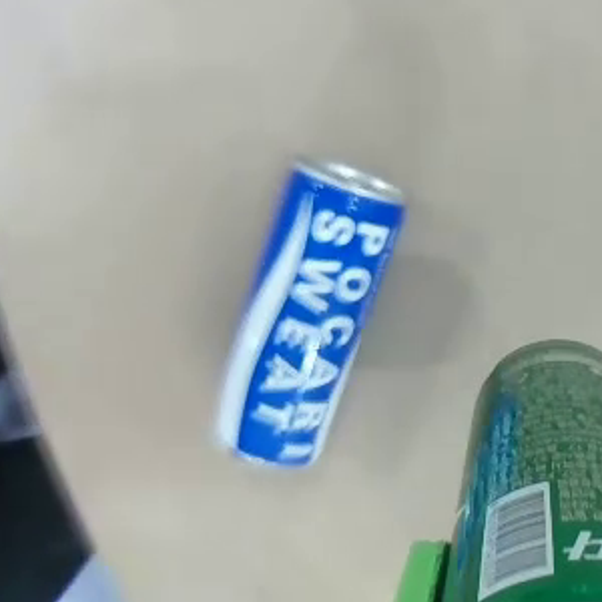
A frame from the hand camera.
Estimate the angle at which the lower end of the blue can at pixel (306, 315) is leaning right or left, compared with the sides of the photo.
Left by 17°
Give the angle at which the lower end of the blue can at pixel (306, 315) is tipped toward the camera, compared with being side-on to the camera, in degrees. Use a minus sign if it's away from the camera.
-21
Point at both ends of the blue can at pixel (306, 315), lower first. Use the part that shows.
(265, 463) and (353, 169)
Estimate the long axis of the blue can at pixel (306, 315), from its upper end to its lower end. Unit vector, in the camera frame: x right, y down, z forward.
[-0.27, 0.91, 0.33]
